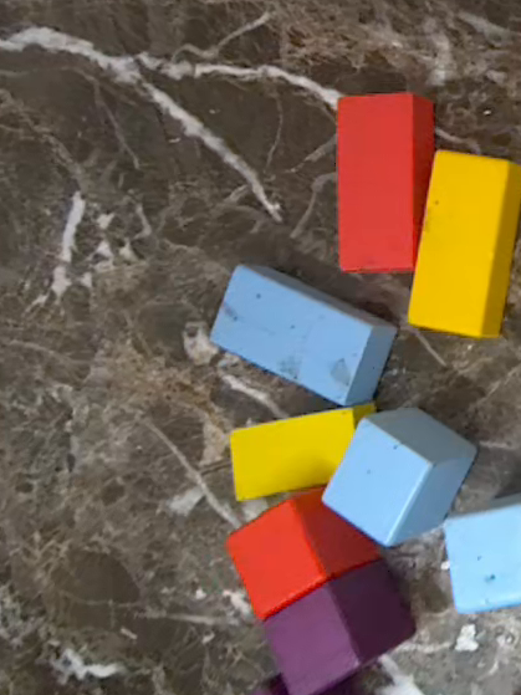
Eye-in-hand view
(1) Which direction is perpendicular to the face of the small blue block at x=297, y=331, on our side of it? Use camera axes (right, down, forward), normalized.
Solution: (-0.68, 0.00, -0.74)
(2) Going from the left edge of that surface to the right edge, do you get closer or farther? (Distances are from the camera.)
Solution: closer
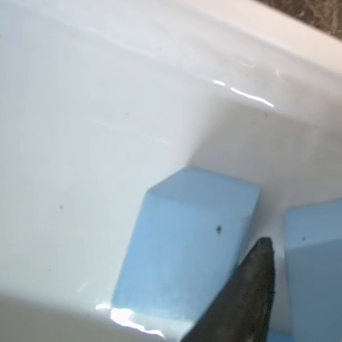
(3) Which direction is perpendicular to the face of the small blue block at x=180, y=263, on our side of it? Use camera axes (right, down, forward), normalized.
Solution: (-0.37, 0.10, -0.92)
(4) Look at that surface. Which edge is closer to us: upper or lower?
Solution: the upper edge
